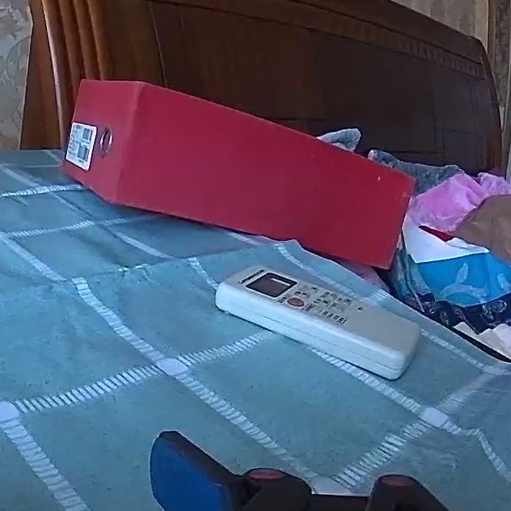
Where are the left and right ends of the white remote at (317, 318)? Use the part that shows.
(219, 280) and (412, 357)
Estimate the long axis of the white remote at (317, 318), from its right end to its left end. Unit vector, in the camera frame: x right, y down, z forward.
[-0.88, -0.28, 0.39]
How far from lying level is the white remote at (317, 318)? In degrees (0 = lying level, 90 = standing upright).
0°
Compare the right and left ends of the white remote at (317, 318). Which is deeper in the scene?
the left end
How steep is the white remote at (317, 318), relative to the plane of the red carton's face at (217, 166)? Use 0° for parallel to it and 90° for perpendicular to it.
55°
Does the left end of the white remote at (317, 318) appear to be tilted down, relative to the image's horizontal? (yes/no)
no
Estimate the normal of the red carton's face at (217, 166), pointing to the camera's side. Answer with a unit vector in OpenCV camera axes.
[0.46, 0.33, -0.83]
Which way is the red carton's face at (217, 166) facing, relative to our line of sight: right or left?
right
